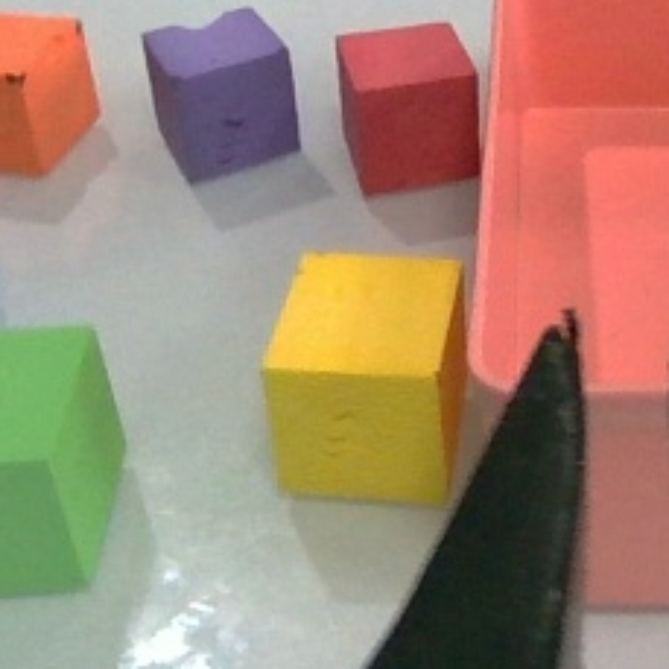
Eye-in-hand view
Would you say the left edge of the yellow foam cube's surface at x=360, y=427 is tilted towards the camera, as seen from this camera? No.
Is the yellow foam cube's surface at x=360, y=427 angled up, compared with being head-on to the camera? No.
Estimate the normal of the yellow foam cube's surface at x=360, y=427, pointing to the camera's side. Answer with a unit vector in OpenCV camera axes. [-0.24, 0.67, -0.70]
